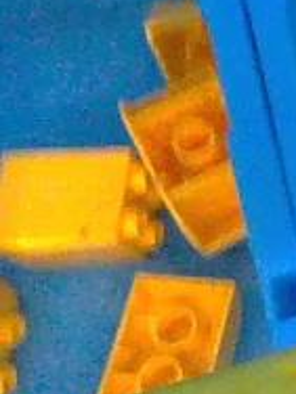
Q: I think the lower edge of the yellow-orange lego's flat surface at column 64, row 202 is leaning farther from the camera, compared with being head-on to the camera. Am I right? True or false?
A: False
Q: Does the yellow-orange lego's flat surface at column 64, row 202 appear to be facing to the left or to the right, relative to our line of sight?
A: To the left
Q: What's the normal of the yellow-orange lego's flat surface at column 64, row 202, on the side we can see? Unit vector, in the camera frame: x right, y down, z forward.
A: x=-0.34, y=-0.27, z=-0.90
